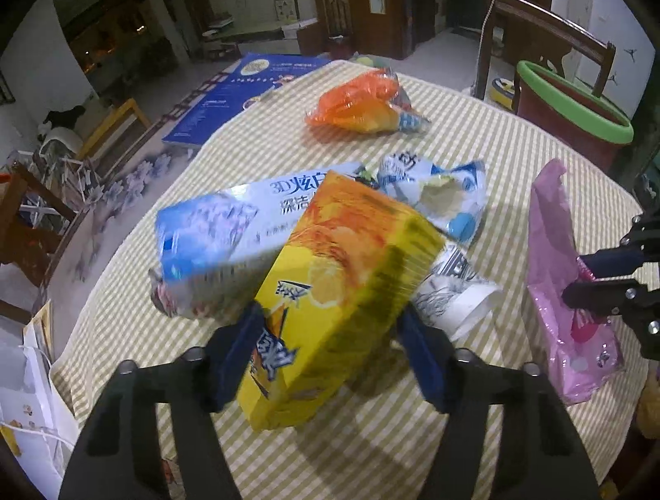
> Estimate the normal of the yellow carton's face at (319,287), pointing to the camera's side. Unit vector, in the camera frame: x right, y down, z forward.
(-0.58, -0.26, -0.77)
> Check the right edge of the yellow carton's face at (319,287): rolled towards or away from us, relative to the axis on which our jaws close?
Towards us
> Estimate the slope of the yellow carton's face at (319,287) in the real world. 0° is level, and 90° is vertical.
28 degrees
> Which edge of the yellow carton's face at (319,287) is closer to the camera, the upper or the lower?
The lower edge
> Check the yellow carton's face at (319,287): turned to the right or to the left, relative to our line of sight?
To the left
